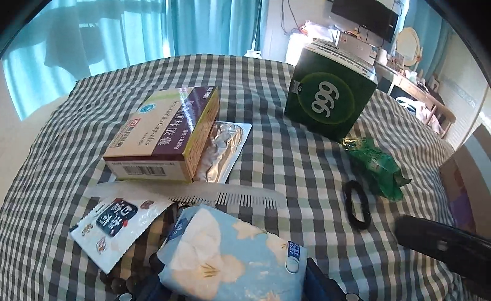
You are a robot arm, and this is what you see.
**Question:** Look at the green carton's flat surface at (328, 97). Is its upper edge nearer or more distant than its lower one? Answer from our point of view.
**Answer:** Nearer

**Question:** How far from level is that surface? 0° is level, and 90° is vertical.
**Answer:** 86 degrees

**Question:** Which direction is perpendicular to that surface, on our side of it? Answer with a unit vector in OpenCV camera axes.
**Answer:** x=-0.50, y=0.63, z=-0.59

